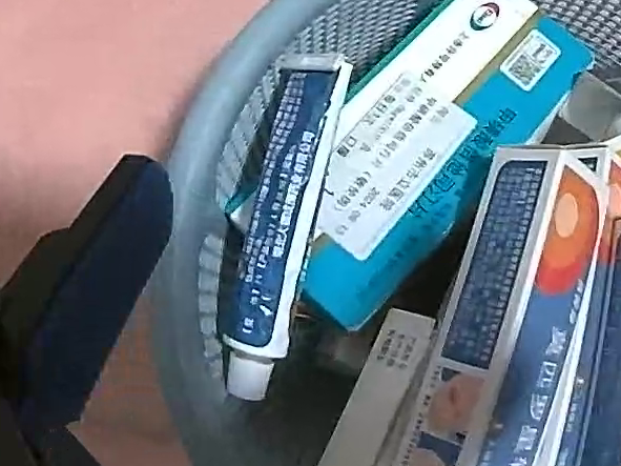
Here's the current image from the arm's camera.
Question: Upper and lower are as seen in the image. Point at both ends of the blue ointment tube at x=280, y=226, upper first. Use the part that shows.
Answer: x=323, y=51 and x=243, y=399

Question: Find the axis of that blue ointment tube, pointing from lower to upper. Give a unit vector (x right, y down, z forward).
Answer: x=0.23, y=-0.97, z=-0.01

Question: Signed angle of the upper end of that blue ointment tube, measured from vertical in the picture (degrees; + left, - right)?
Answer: -13

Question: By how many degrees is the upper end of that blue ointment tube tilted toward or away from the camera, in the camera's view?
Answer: 0 deg

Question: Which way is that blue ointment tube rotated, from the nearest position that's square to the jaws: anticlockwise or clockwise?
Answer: clockwise

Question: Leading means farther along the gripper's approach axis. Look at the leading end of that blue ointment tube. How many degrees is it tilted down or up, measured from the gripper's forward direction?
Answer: 51 deg up

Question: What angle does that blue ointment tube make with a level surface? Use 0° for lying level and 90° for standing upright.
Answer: 8 deg

